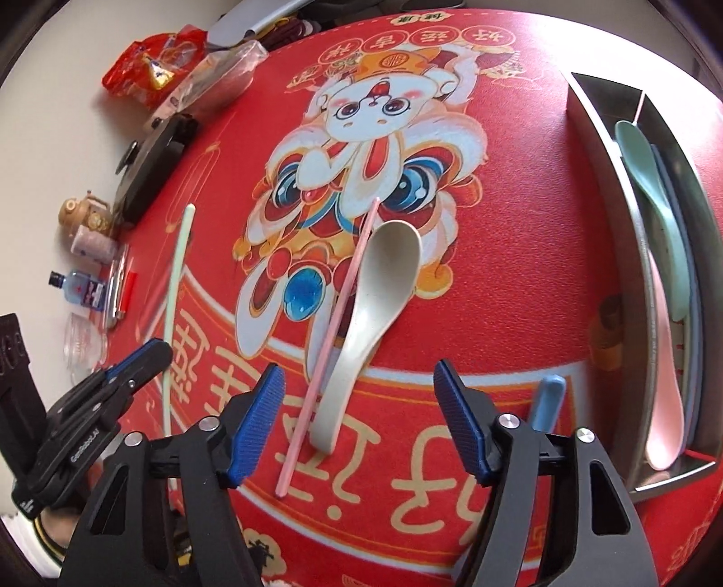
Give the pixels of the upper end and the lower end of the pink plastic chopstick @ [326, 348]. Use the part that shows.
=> [377, 197] and [279, 497]
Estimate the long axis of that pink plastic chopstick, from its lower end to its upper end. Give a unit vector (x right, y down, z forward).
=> x=0.31, y=-0.94, z=0.16
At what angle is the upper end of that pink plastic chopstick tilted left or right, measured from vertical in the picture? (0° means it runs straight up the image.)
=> right by 18 deg
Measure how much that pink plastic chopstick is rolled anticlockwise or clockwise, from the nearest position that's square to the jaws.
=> clockwise by 19 deg
